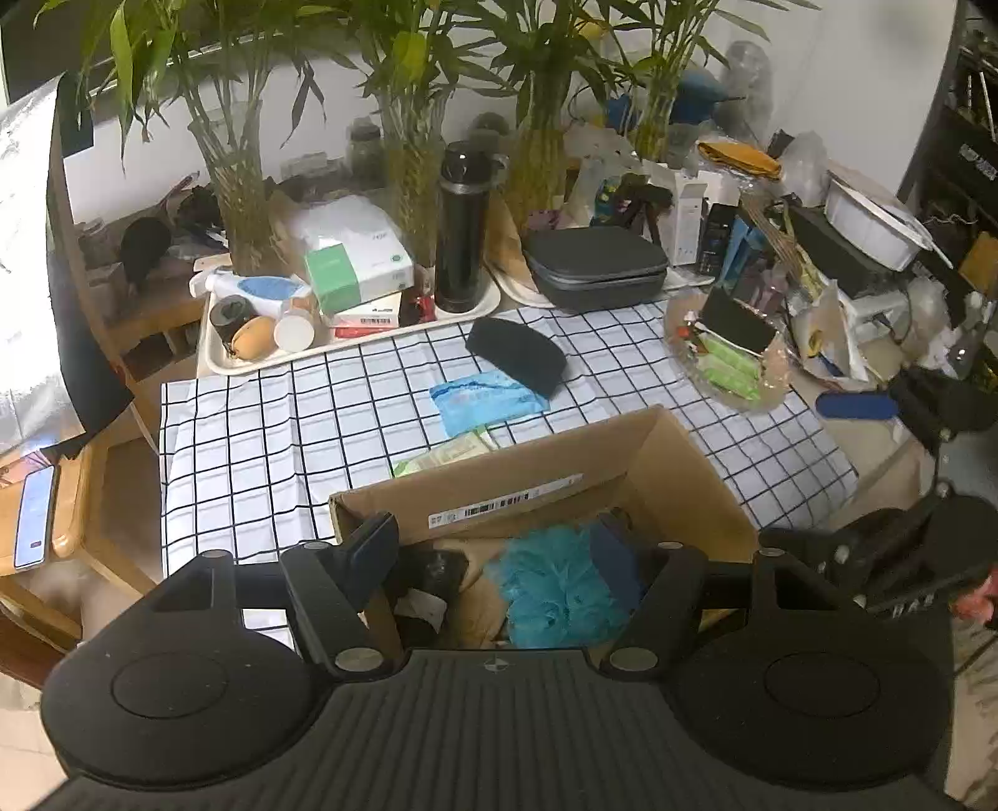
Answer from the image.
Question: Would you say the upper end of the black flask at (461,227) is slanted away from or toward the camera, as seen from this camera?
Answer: Toward

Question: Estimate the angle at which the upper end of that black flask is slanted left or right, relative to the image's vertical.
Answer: Right by 5 degrees

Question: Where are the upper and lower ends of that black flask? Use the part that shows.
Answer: (469,142) and (455,312)

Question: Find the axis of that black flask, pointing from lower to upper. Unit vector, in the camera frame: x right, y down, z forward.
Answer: (0.12, -0.63, -0.77)

